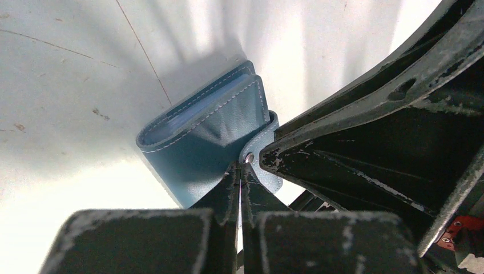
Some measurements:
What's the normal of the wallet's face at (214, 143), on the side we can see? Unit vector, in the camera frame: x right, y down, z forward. (0.63, 0.39, -0.67)
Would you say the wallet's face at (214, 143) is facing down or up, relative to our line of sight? Down
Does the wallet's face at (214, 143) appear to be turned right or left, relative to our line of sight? Right
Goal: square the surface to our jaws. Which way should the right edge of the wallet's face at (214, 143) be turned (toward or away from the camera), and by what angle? Turn it 39° toward the camera
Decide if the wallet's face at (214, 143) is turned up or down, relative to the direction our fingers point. Up
